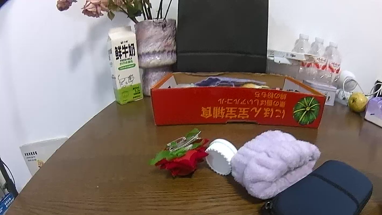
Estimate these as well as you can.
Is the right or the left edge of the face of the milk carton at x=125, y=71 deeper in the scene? The right edge.
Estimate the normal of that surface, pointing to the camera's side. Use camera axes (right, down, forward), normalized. (0.53, 0.21, -0.82)
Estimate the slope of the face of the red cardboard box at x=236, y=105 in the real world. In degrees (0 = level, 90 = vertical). 87°.
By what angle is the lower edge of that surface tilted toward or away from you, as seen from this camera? Away from me by 20°.
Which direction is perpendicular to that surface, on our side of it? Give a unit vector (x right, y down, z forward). (-0.07, 0.34, -0.94)
